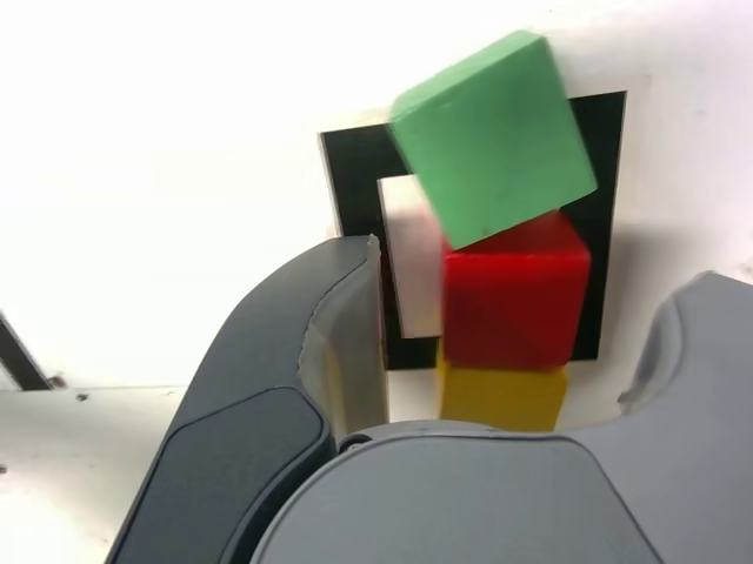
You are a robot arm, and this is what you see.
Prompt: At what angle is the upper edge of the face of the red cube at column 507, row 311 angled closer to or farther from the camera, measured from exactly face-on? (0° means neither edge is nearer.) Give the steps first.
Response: Normal (right, down, forward): [-0.10, 0.49, -0.86]
Result: 34° closer

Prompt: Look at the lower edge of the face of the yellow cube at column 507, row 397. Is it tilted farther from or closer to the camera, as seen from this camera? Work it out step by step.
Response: Normal (right, down, forward): [-0.11, 0.40, -0.91]
Result: Farther

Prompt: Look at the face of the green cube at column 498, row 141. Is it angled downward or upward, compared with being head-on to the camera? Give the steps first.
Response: Normal (right, down, forward): [-0.10, 0.49, -0.87]
Result: Down

